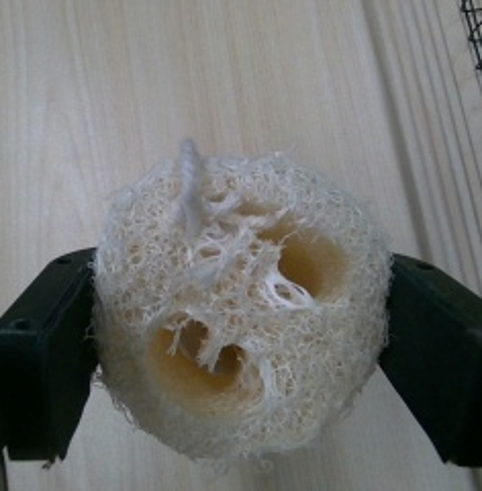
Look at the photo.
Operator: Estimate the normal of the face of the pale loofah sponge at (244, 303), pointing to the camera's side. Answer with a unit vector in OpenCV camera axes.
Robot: (0.09, 0.07, -0.99)
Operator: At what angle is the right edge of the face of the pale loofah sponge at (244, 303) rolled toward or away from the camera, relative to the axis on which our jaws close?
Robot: toward by 1 deg
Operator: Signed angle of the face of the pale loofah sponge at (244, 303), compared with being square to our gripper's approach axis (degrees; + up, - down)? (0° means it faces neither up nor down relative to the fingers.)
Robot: 14
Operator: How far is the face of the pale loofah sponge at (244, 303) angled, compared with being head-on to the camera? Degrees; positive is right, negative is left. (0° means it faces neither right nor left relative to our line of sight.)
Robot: 6
